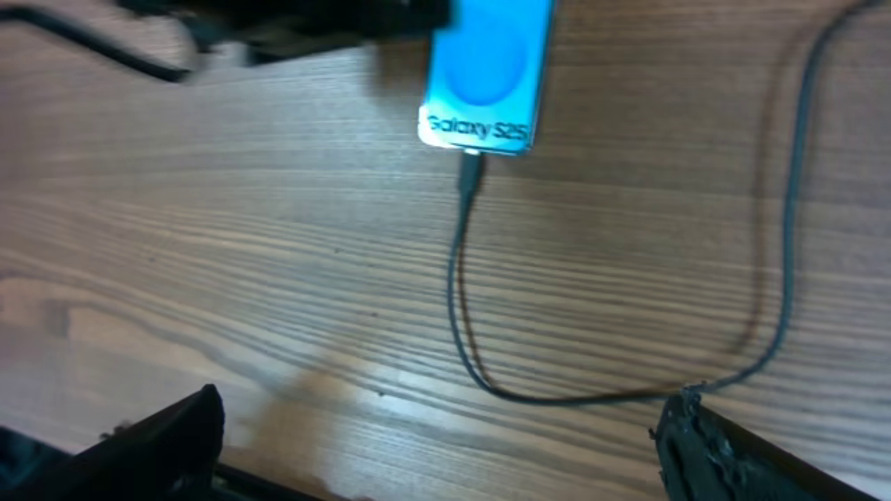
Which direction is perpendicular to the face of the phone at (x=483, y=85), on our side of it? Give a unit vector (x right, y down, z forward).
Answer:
[-0.38, 0.13, -0.92]
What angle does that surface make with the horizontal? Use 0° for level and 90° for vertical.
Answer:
1°
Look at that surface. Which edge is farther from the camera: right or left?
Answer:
the left edge
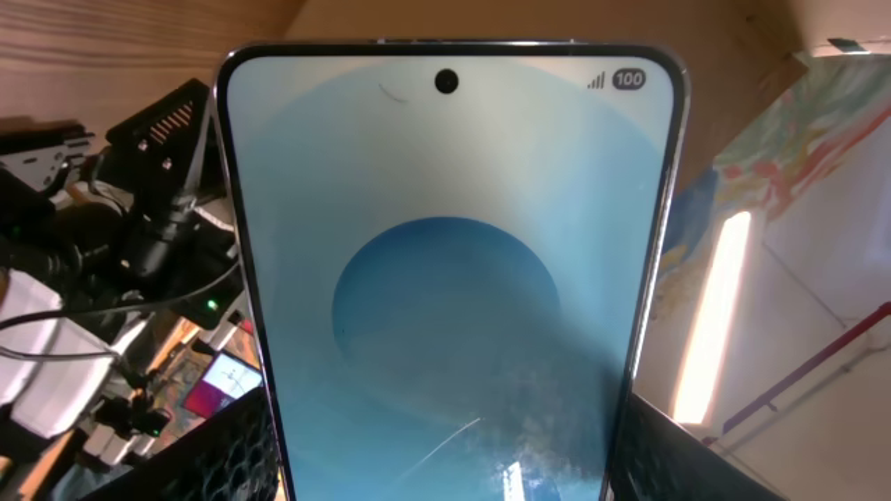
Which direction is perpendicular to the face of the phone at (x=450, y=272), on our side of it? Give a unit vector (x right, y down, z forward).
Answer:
[-0.02, 0.35, -0.94]
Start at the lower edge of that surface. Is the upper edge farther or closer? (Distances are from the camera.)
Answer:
closer
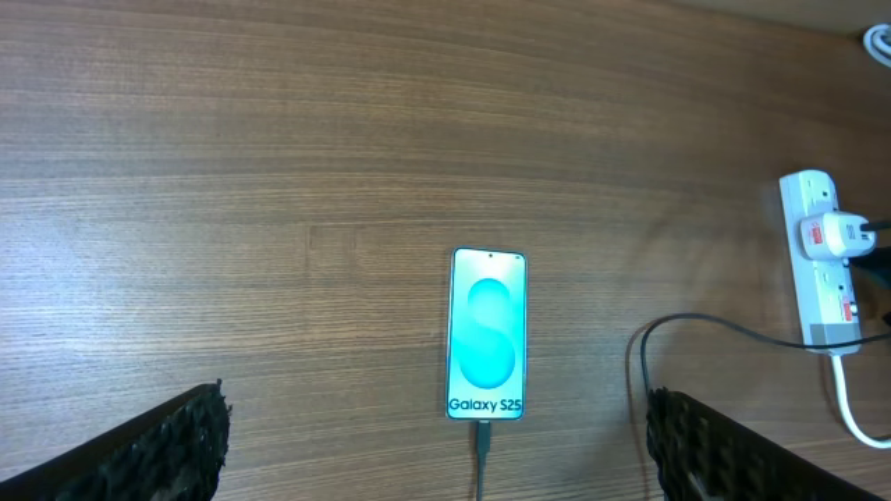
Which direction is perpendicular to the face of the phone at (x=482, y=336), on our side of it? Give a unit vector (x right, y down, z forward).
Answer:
[0.22, -0.19, -0.96]
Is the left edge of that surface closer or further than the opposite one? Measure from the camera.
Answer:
closer
